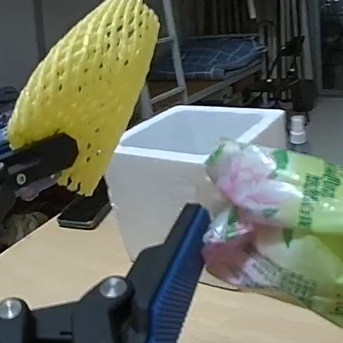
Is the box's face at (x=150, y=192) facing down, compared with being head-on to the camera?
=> yep
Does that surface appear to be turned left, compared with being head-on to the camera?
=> yep
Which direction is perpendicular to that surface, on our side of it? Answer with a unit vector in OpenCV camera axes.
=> (-0.57, 0.41, -0.71)
